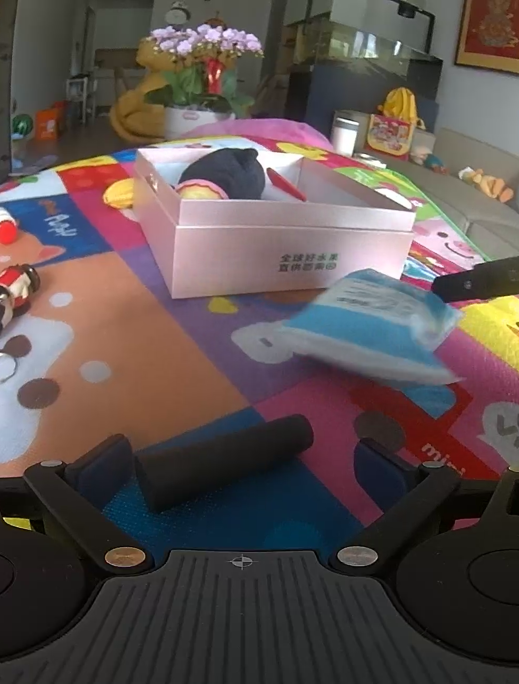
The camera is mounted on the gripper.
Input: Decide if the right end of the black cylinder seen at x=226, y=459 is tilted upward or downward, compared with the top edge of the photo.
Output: up
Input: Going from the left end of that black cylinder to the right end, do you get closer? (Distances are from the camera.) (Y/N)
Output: N
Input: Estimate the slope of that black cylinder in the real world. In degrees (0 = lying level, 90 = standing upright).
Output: 6 deg
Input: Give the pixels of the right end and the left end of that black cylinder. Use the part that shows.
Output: x=311, y=426 and x=140, y=488
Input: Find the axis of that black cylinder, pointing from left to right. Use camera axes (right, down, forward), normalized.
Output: (0.80, -0.17, 0.58)
